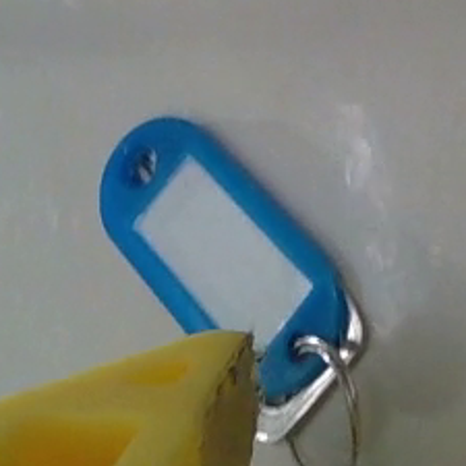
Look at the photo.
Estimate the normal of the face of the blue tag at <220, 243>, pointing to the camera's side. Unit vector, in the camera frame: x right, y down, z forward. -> (-0.58, -0.08, -0.81)
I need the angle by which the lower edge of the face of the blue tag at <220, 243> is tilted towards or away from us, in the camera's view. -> Towards us by 5°.
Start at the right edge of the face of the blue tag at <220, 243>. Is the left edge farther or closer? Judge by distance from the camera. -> Farther.
